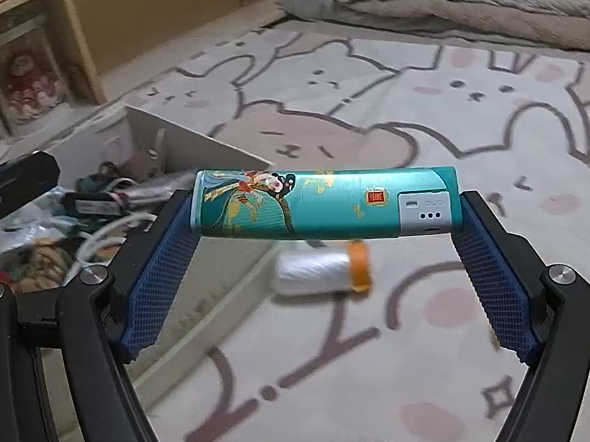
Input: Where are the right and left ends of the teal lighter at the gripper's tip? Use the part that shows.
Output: (x=461, y=202) and (x=191, y=200)
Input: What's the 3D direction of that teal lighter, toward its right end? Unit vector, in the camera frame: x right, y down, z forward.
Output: x=0.99, y=0.02, z=-0.10
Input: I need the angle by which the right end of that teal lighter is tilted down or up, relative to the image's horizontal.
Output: 1° down
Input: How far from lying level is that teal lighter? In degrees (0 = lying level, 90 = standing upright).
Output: 9°
